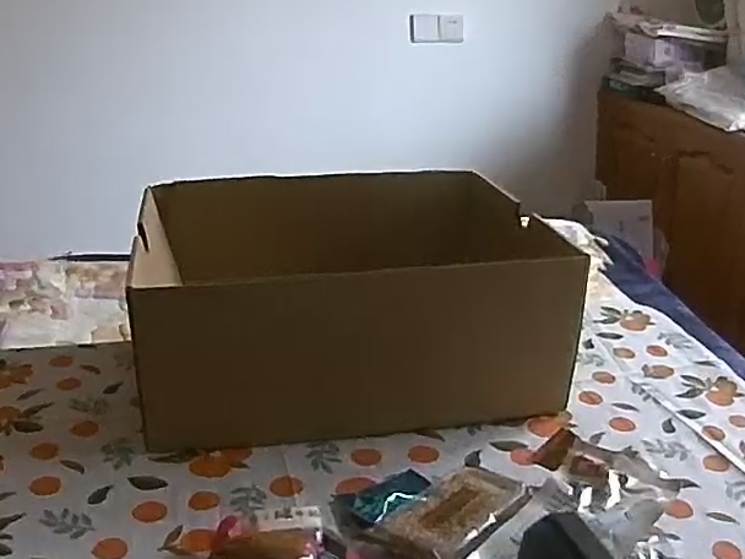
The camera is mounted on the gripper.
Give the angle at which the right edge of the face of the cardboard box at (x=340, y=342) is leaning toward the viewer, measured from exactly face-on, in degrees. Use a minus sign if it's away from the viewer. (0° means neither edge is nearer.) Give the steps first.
Normal (right, down, forward): (0.23, 0.41, -0.88)
Result: -13
